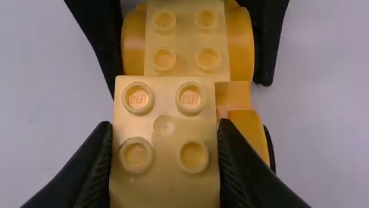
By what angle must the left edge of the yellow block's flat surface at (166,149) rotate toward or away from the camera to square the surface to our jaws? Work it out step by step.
Normal (right, down, forward): [0.03, -0.23, -0.97]
Line between the fingertips: [1.00, -0.02, 0.05]
Result: turn it toward the camera by 1°
